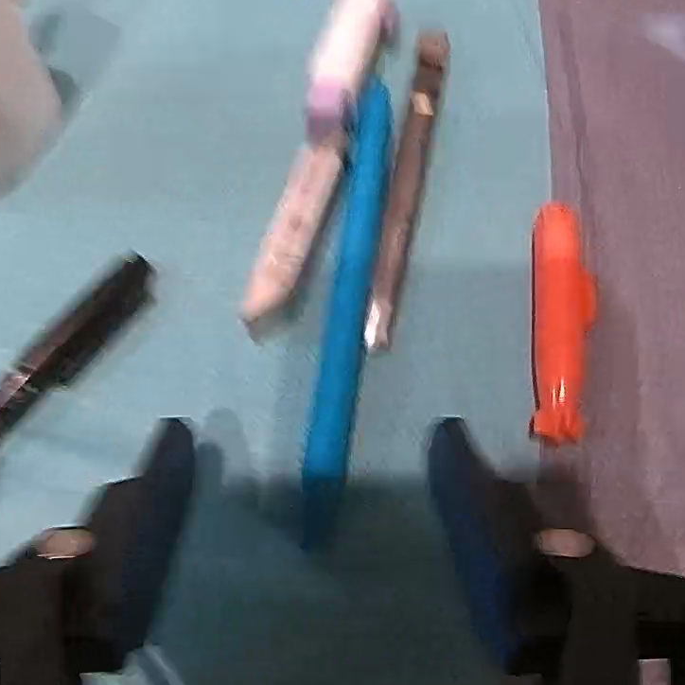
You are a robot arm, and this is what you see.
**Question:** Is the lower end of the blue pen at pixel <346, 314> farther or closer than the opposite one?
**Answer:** closer

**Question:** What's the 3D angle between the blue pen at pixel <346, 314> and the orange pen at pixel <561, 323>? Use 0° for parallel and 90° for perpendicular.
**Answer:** 2°

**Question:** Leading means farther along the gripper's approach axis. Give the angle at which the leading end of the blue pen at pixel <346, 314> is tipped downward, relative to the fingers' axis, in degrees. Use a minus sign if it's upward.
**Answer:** -47

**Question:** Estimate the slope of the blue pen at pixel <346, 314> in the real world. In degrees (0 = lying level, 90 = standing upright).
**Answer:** 1°

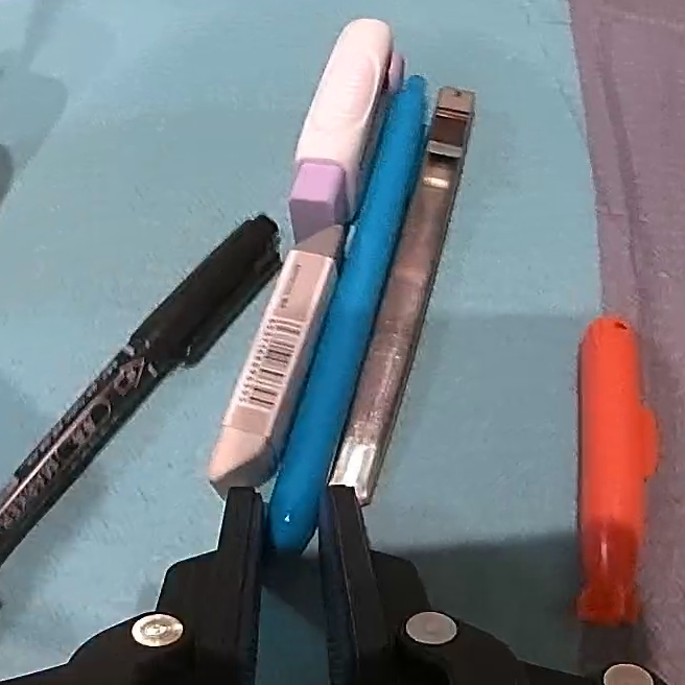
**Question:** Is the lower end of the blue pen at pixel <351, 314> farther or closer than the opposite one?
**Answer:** closer

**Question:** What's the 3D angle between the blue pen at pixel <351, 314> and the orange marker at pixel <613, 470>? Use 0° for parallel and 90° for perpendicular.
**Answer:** 7°

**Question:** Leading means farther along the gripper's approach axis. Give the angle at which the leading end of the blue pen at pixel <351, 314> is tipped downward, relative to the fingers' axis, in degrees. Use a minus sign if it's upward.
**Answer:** -48

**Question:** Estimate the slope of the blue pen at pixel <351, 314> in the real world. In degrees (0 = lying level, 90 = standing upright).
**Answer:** 1°

